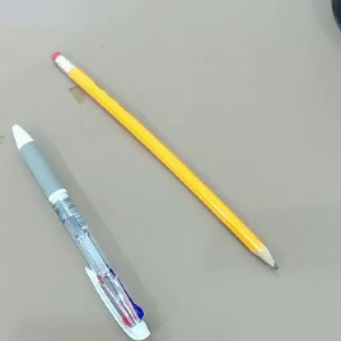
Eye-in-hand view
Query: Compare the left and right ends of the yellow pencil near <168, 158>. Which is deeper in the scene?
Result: Left
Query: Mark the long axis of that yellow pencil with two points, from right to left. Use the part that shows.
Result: <277, 267> and <53, 55>
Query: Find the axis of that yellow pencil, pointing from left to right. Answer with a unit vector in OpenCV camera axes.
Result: (0.70, 0.68, -0.21)
